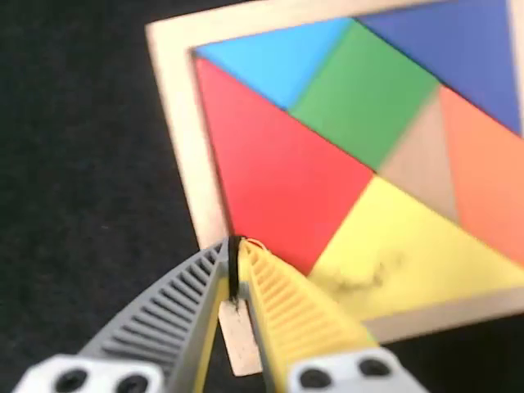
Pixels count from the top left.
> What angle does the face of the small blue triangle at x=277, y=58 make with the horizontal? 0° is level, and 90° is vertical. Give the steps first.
Normal (right, down, forward): [0.07, 0.13, -0.99]
Up: [0.05, 0.13, -0.99]
Result: 1°.
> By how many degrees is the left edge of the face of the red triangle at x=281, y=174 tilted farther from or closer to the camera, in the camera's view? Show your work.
Normal (right, down, forward): [0.05, 0.14, -0.99]
Result: Closer by 6°.
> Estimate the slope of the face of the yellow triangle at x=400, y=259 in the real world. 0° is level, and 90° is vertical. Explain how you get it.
Normal (right, down, forward): [0.04, 0.14, -0.99]
Up: [0.05, 0.13, -0.99]
Result: 1°.
